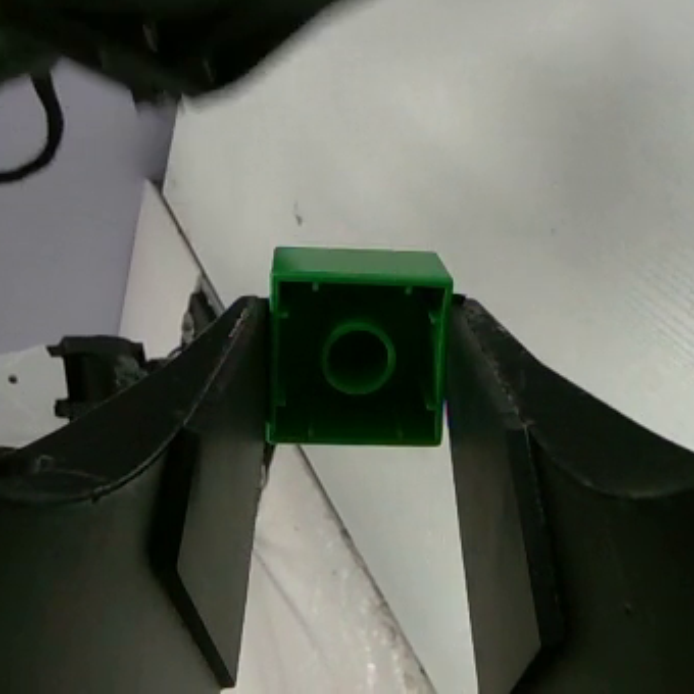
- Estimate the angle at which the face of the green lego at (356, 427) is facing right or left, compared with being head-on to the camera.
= right by 7°
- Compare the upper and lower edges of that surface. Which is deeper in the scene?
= lower
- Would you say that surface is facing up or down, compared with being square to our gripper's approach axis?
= up
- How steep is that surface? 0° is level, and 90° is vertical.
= 66°
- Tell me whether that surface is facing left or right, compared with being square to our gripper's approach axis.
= right
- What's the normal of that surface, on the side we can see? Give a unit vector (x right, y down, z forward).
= x=0.11, y=0.29, z=-0.95
